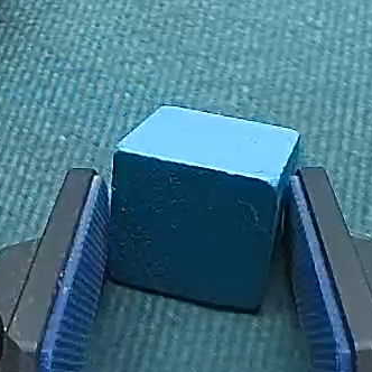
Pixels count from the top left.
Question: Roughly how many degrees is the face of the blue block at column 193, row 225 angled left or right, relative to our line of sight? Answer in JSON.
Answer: {"direction": "left", "degrees": 17}

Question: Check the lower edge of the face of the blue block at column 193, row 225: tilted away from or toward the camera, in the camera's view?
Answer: Away

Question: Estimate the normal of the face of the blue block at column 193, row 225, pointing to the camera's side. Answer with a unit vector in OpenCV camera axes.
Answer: (-0.27, 0.39, -0.88)

